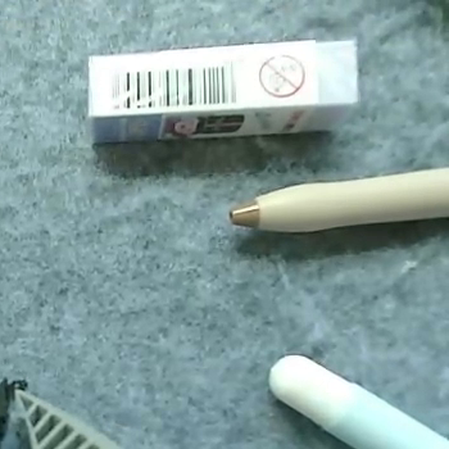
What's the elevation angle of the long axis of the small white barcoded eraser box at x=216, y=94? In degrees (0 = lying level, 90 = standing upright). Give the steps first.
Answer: Ends: right x=359, y=88; left x=88, y=100
Axis, left to right (right, down, forward): x=0.98, y=0.00, z=0.19
Up: x=0.15, y=-0.28, z=-0.95
Result: 2°
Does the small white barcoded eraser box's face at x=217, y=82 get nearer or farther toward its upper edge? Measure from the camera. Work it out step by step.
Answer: Normal (right, down, forward): x=0.16, y=-0.23, z=-0.96
Result: farther
